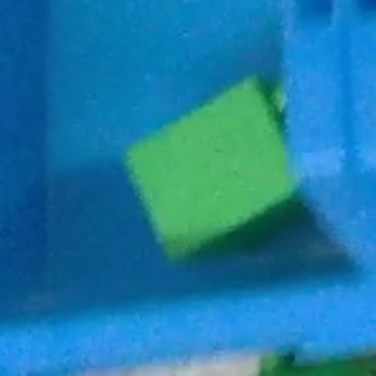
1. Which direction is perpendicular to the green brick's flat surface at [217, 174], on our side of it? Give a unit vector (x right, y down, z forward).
x=-0.53, y=-0.02, z=-0.85
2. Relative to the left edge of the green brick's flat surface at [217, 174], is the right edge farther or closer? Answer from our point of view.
Closer.
